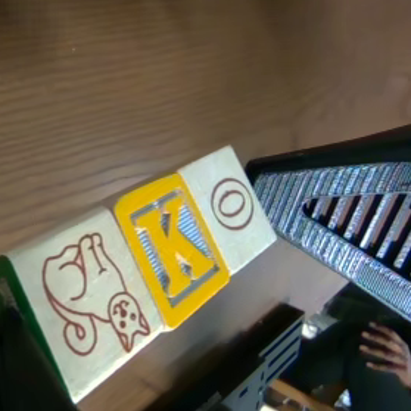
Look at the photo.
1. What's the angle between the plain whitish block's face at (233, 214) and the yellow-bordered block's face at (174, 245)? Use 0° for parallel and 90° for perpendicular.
5 degrees
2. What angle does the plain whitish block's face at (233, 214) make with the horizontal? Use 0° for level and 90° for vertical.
35 degrees
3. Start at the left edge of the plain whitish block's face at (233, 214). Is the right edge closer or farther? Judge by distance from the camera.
Farther
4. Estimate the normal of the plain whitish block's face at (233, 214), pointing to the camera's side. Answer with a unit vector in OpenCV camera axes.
(0.72, -0.26, -0.65)
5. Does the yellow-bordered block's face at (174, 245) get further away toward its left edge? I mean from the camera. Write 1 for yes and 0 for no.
0
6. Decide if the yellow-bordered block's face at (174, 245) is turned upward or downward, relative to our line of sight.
Upward
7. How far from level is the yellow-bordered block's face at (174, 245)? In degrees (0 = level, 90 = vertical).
31 degrees
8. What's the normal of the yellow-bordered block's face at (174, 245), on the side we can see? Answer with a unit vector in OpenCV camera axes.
(0.72, -0.18, -0.67)
